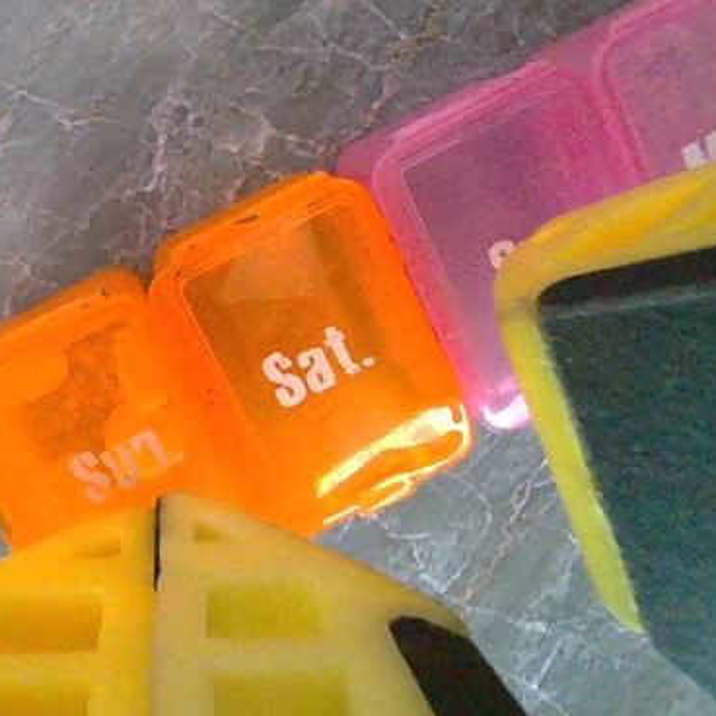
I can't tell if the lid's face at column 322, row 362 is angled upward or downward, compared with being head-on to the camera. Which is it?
down

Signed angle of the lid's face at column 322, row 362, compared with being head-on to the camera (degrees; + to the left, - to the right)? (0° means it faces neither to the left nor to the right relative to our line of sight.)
-16

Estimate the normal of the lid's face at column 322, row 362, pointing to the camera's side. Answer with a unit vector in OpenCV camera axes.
(0.31, 0.26, -0.91)

